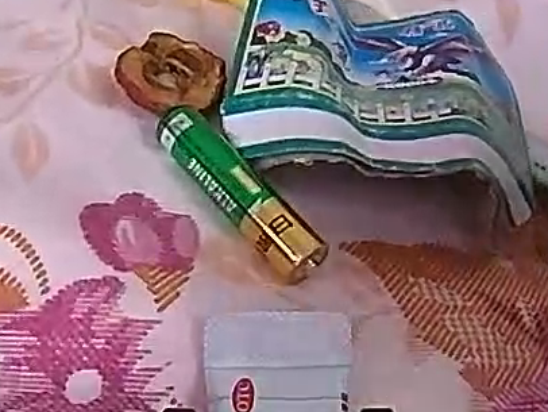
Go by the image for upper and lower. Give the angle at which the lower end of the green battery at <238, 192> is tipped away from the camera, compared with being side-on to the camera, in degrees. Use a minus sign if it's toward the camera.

-24

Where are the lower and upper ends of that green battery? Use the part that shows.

<312, 271> and <165, 112>

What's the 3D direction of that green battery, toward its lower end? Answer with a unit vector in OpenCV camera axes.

(0.64, 0.68, -0.36)

